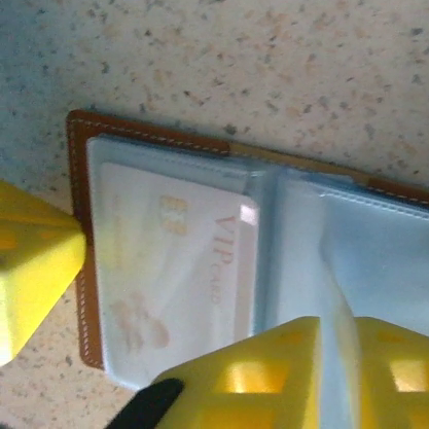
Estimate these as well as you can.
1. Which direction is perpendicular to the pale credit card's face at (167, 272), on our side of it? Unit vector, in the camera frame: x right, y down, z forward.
[-0.53, 0.32, -0.78]
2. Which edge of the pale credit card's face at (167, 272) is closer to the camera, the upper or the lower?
upper
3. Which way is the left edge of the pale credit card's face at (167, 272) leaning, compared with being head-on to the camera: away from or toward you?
away
